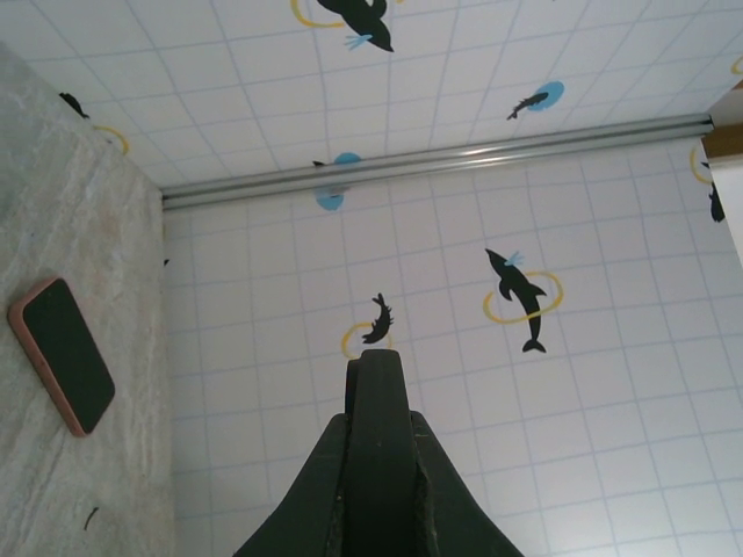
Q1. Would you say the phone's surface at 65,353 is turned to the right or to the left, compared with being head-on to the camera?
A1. to the right

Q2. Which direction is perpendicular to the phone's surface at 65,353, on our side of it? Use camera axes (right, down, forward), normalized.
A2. x=0.99, y=-0.13, z=0.02

